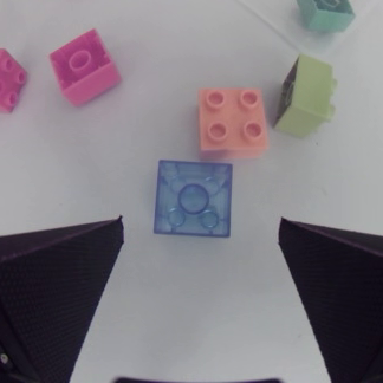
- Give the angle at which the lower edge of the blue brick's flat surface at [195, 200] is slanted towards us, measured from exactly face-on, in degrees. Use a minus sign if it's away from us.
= 4
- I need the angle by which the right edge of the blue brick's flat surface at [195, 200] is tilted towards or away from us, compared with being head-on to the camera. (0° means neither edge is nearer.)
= Towards by 1 deg
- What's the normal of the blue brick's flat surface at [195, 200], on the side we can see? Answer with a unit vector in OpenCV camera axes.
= (-0.03, -0.10, -0.99)
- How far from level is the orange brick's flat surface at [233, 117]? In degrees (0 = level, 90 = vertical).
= 1 deg
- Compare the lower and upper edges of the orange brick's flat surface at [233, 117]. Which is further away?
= Upper
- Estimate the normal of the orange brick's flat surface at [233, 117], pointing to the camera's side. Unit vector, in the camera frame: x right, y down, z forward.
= (-0.03, -0.14, -0.99)
